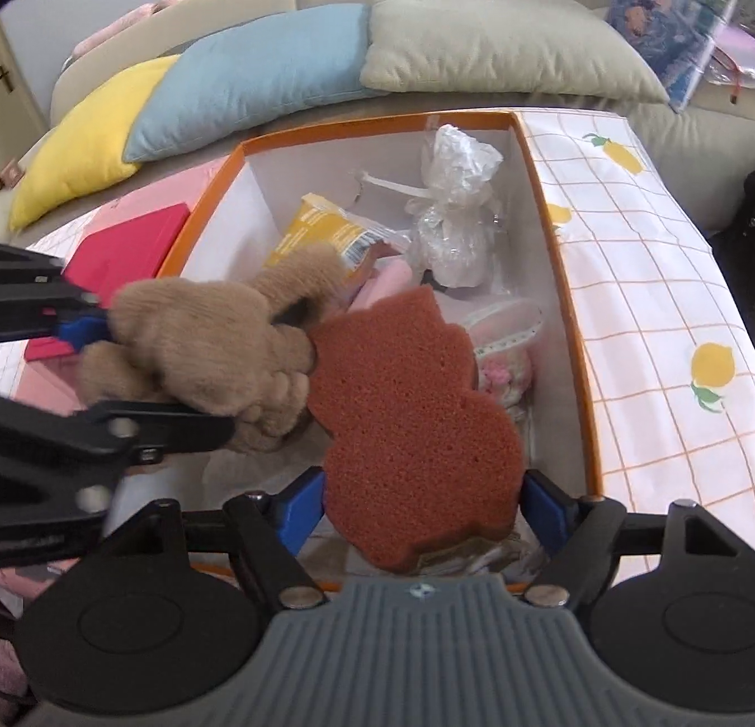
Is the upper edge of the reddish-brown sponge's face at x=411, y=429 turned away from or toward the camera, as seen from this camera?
Away from the camera

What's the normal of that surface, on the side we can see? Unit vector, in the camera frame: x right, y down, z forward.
[-0.17, -0.48, -0.86]

